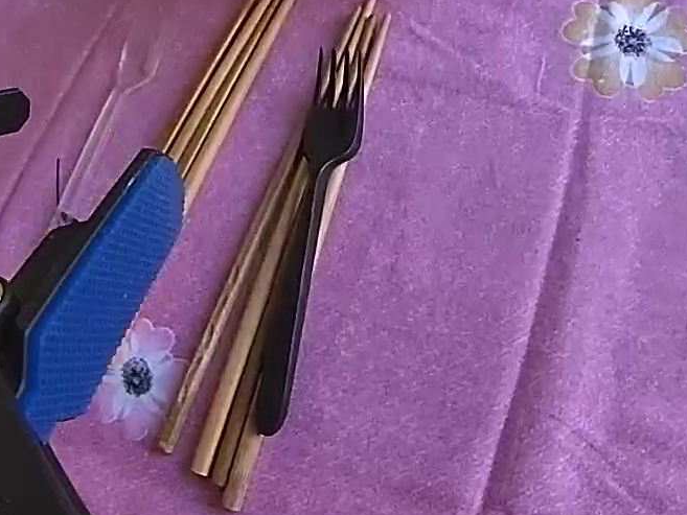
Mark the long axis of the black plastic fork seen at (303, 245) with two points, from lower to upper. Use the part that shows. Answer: (263, 435) and (349, 53)
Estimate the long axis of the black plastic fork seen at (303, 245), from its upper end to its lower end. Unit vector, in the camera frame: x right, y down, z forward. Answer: x=-0.20, y=0.95, z=-0.23
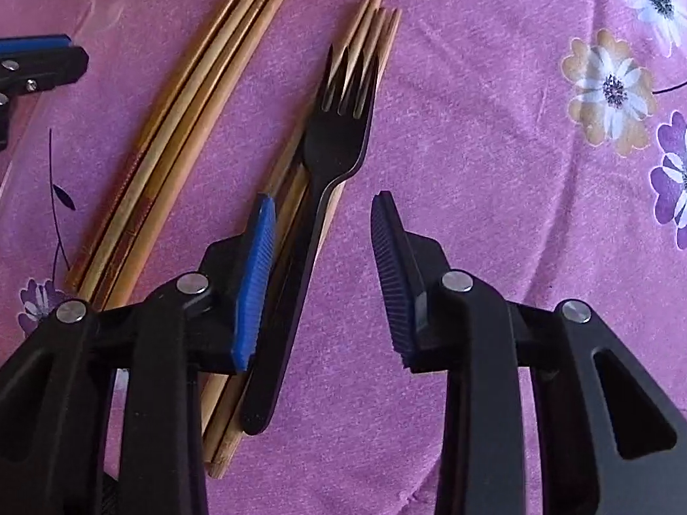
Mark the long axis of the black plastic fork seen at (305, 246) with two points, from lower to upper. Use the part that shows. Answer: (247, 434) and (358, 54)
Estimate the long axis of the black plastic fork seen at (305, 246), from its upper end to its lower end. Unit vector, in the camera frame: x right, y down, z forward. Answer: x=-0.27, y=0.96, z=0.06
